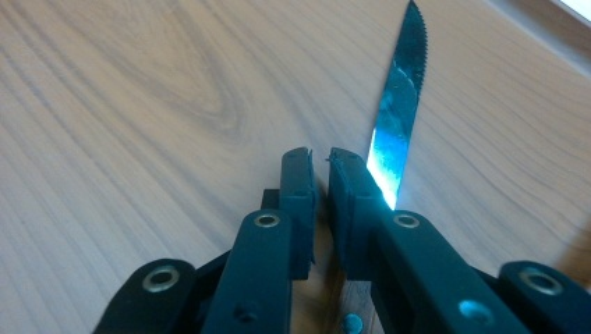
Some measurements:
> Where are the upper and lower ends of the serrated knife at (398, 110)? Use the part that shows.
(421, 0) and (378, 205)
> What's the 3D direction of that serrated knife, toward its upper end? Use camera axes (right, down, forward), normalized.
(0.29, -0.90, 0.33)
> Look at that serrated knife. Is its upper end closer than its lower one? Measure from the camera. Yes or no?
no
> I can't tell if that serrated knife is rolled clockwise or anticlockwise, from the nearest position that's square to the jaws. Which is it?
clockwise
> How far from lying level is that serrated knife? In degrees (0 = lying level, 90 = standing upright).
0 degrees
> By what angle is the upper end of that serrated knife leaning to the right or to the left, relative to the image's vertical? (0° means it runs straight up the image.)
12 degrees right
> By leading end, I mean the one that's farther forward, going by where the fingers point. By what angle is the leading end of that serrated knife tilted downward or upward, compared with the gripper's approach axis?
53 degrees up
